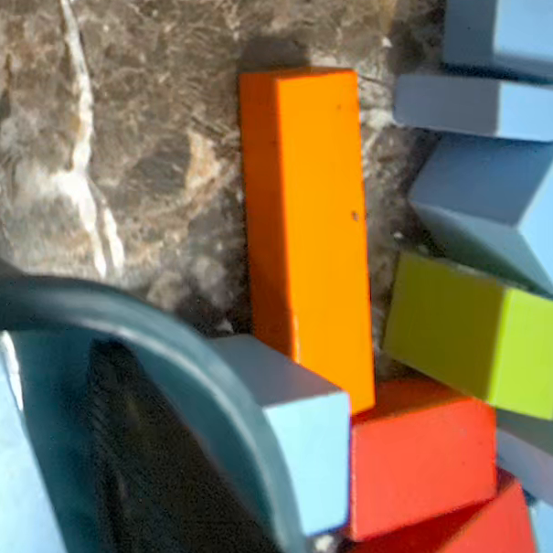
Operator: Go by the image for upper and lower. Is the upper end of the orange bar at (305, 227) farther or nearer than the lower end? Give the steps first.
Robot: Ends: upper (290, 69); lower (323, 406)
Axis, lower to upper (right, down, forward): x=-0.01, y=-0.94, z=-0.35
Result: nearer
